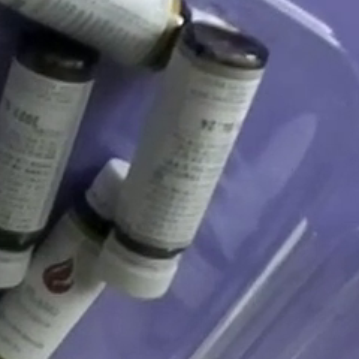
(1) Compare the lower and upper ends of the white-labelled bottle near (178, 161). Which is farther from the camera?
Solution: Lower.
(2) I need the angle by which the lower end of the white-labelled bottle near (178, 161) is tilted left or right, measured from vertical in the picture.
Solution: Left by 20 degrees.
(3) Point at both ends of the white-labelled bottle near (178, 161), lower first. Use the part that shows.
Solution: (129, 295) and (230, 22)
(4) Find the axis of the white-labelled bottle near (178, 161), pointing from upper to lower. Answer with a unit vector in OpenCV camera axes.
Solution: [-0.31, 0.87, 0.38]
